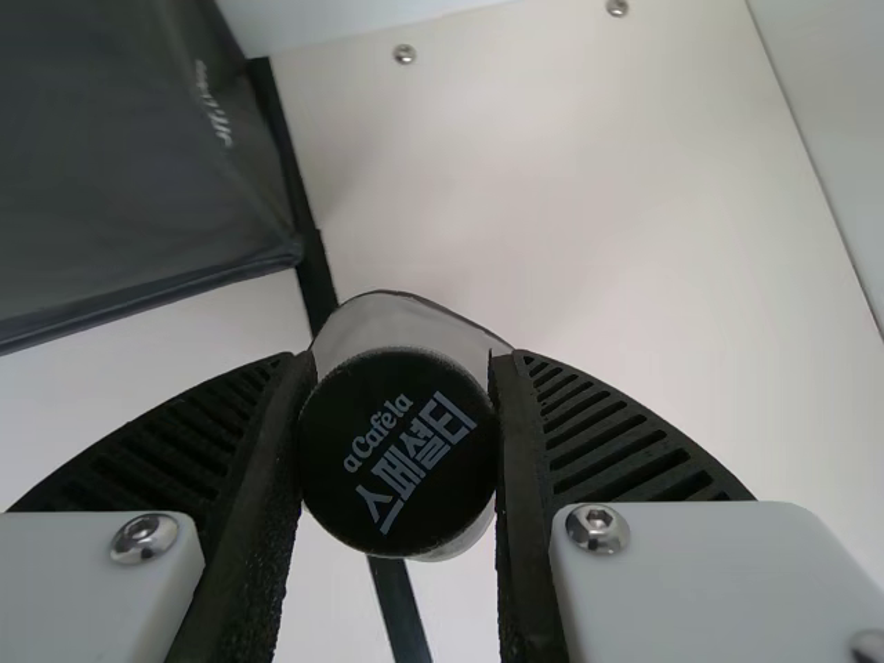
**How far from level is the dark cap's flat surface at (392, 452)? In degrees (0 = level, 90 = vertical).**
16°.

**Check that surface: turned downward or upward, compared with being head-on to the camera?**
Down.

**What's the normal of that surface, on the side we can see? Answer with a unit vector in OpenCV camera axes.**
(-0.06, 0.09, -0.99)

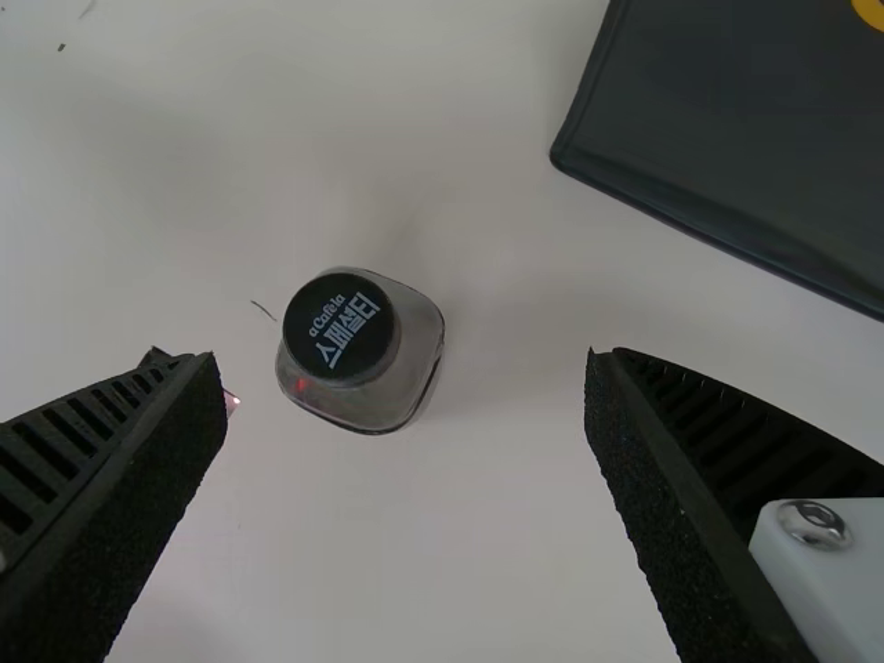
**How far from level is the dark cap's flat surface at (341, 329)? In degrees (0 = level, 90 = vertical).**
0°.

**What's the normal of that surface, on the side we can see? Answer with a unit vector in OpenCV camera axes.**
(0.00, -0.19, -0.98)

